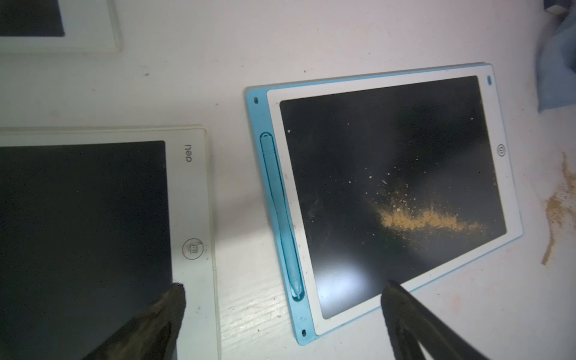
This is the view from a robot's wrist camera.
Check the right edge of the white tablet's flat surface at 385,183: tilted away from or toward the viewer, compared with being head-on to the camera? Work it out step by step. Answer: Normal (right, down, forward): x=0.29, y=-0.03, z=-0.96
Result: Away
